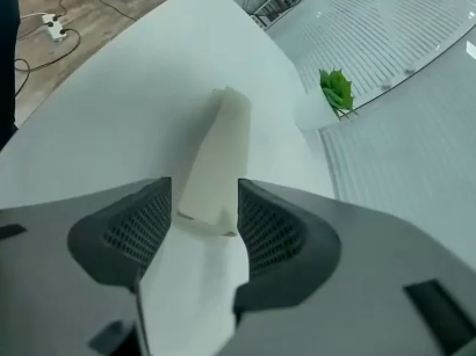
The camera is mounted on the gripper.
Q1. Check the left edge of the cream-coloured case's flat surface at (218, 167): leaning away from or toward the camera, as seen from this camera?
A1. Toward.

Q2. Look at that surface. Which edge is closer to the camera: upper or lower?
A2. Lower.

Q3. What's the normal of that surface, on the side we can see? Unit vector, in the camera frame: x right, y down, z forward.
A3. [0.62, -0.23, -0.75]

